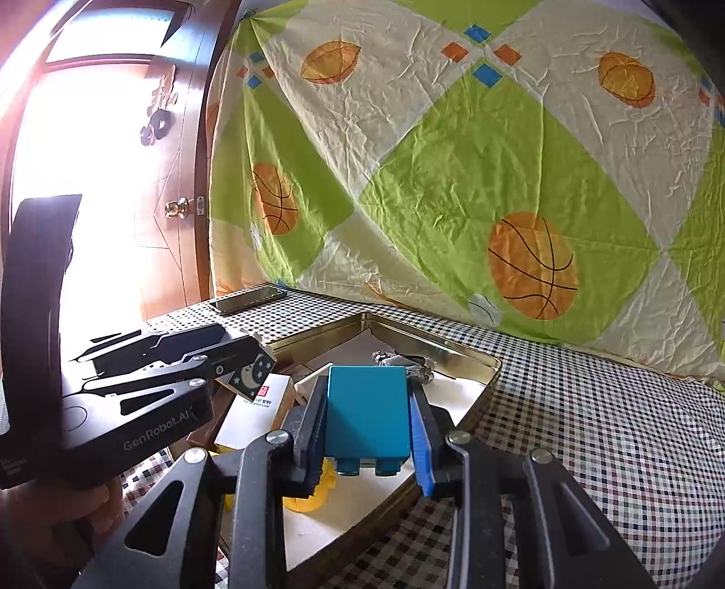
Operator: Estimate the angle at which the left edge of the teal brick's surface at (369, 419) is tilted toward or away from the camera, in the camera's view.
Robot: 3° away from the camera
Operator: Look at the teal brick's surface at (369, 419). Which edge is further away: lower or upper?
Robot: the upper edge
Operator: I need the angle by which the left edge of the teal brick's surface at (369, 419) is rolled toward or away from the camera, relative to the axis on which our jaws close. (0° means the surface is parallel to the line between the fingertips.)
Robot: 4° away from the camera
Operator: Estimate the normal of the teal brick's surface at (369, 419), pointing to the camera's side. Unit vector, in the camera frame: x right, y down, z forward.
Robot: x=-0.07, y=-0.62, z=-0.78
